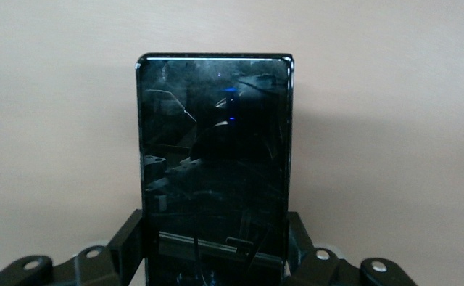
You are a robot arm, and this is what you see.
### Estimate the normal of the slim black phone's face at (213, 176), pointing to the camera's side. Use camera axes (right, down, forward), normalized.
[-0.09, 0.24, -0.97]

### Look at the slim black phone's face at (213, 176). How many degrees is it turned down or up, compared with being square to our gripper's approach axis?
3° down.

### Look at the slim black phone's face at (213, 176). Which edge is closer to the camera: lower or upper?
Upper.

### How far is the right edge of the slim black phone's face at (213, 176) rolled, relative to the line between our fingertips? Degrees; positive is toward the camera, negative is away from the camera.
5

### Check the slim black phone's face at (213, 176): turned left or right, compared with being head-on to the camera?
Left.

